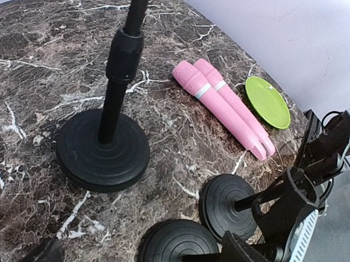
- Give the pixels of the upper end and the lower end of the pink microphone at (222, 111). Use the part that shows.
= (177, 66) and (265, 158)
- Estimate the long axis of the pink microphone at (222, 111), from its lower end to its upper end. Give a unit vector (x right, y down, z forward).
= x=-0.70, y=-0.71, z=-0.02
